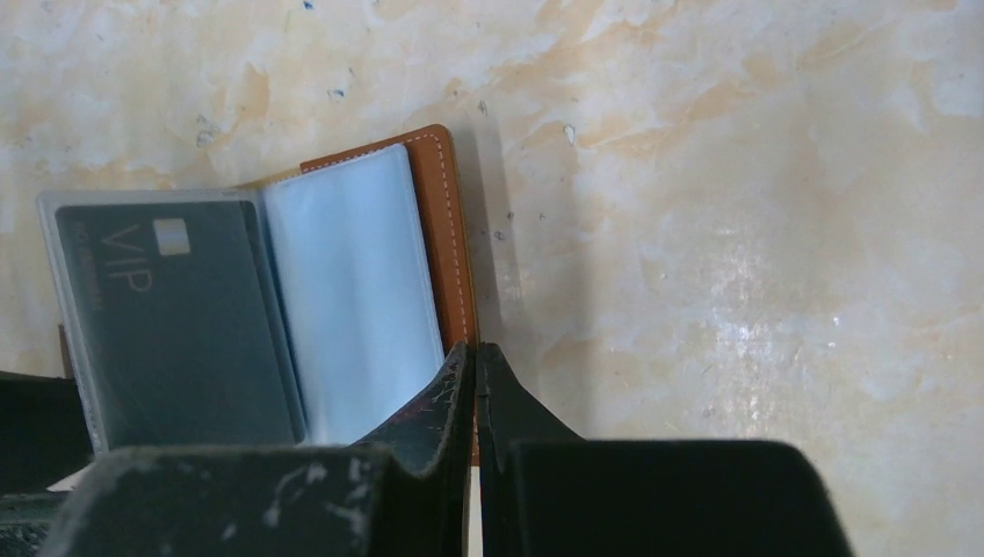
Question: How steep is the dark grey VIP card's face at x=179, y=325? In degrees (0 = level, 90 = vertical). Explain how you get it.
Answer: Normal (right, down, forward): (0.78, -0.10, -0.61)
Up: (-0.23, 0.03, -0.97)
Result: 66°

